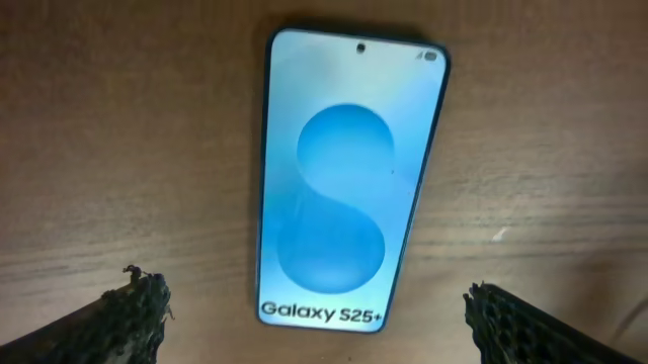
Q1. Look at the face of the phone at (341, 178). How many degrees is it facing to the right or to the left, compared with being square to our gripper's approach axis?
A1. 1° to the right

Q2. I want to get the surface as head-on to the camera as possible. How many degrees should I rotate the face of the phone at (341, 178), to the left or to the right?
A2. Turn it 3° to the left

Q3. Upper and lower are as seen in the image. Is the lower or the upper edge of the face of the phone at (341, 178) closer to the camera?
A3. The upper edge

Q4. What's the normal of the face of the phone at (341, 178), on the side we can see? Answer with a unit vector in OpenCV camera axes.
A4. [0.01, 0.39, -0.92]

